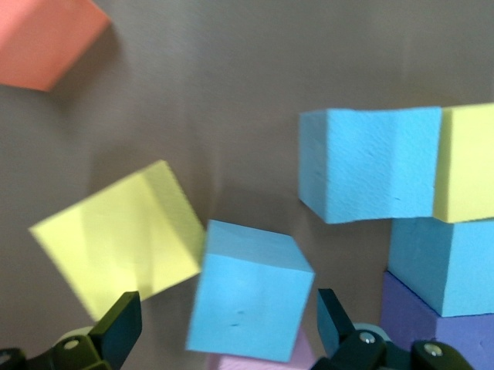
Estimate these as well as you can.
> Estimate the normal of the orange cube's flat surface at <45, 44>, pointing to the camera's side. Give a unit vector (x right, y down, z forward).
[0.70, 0.68, 0.21]
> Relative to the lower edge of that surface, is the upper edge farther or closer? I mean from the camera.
closer
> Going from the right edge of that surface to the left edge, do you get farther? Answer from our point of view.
no
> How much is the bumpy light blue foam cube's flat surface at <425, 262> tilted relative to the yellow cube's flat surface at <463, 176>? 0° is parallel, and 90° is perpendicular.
78 degrees
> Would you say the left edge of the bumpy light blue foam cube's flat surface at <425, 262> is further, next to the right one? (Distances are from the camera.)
yes
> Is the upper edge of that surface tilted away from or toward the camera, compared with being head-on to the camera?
toward the camera
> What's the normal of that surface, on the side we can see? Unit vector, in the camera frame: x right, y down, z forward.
[-0.99, 0.08, -0.14]
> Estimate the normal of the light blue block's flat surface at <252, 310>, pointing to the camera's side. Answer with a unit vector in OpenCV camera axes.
[0.07, 0.20, -0.98]
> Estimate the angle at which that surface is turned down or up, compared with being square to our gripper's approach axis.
5 degrees down
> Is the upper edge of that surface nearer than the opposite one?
yes
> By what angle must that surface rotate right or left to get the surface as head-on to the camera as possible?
turn it 6 degrees left
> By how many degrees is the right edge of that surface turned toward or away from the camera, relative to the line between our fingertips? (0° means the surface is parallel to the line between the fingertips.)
4 degrees away from the camera
